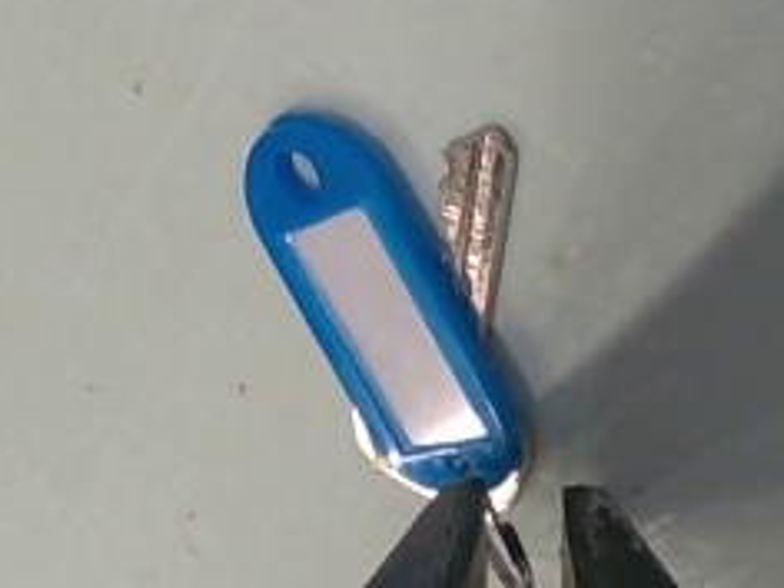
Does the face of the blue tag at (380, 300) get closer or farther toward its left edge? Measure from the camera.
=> farther
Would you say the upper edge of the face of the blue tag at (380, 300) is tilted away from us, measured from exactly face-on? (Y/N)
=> N
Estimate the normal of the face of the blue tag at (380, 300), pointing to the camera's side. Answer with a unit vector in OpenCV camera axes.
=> [-0.54, 0.44, -0.72]
